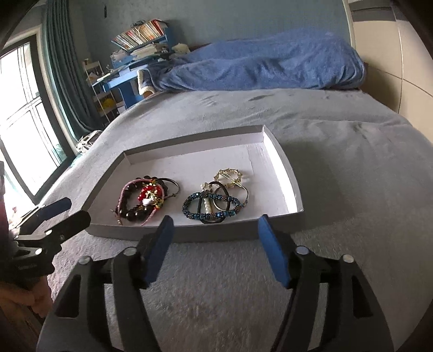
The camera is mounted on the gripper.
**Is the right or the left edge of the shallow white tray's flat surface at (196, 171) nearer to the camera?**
the right edge

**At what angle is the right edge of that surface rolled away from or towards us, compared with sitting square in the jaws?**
towards us by 11°

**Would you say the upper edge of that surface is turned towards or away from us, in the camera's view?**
away from us

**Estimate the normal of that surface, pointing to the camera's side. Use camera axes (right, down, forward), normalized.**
x=-0.18, y=-0.75, z=-0.63

